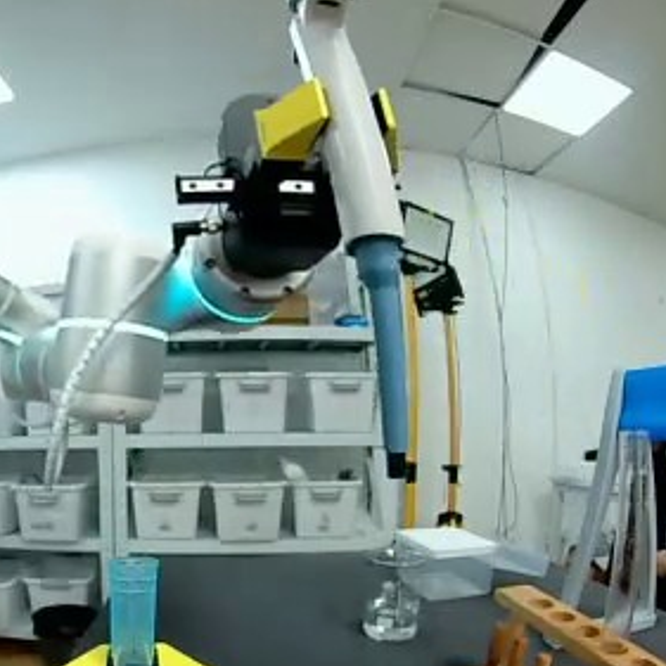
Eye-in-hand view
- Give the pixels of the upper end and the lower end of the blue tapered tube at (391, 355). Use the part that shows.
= (375, 235) and (397, 477)
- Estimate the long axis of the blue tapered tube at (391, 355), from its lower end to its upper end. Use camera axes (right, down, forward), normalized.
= (-0.09, -0.99, 0.12)
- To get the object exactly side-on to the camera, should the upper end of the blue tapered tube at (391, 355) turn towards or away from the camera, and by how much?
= turn it 4 deg towards the camera
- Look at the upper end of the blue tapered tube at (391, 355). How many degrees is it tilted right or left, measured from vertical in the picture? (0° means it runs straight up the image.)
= 5 deg left
